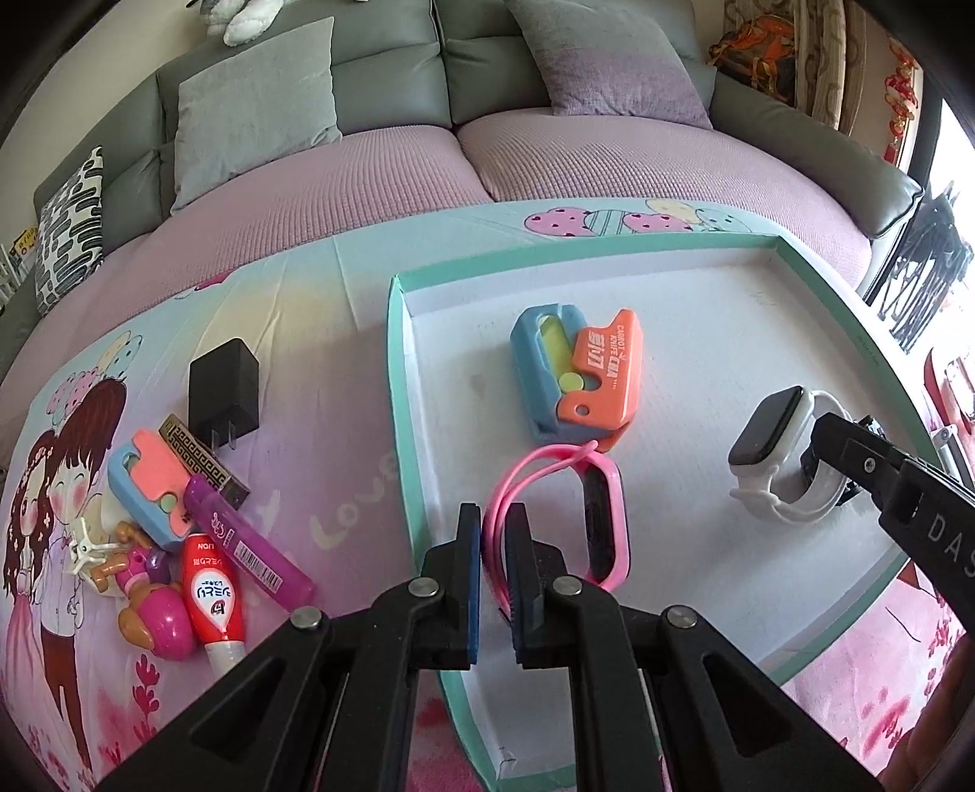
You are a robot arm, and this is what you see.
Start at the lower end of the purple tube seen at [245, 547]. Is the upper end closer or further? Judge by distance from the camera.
further
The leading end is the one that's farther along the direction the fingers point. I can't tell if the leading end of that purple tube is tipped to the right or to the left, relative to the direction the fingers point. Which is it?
left
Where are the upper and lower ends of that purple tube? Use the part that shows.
[186, 480] and [310, 606]
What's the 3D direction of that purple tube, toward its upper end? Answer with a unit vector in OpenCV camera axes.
[-0.84, -0.53, 0.14]
